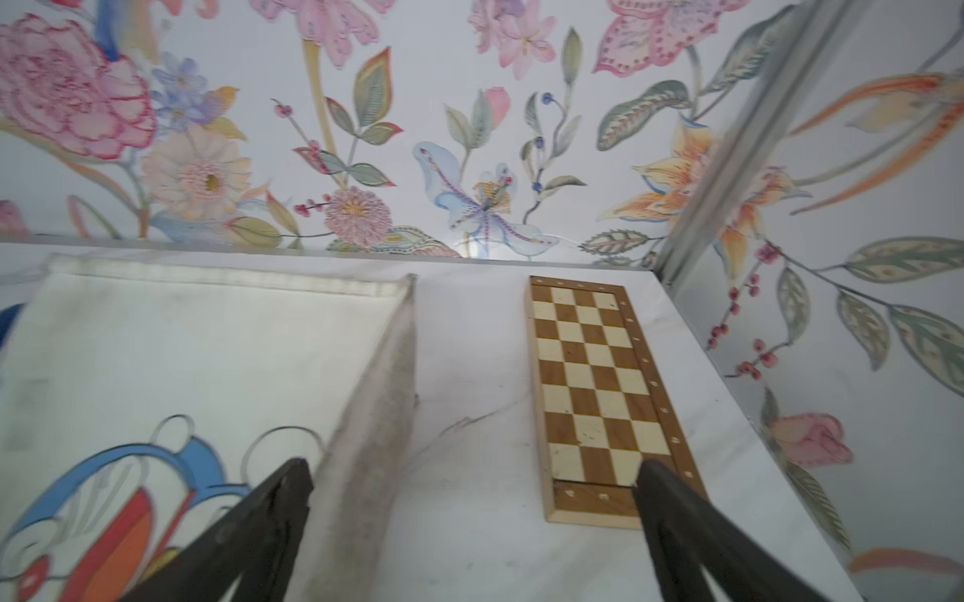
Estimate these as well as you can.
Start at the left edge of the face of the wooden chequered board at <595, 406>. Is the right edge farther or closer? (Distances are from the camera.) farther
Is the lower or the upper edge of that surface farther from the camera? upper
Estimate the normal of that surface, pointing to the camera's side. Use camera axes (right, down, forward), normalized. [0.11, -0.70, -0.70]
